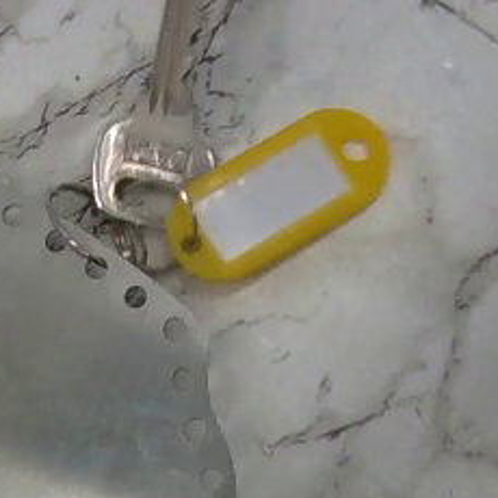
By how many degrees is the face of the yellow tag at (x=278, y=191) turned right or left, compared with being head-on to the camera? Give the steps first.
Normal (right, down, forward): (0.08, -0.26, -0.96)
Result: Right by 7 degrees

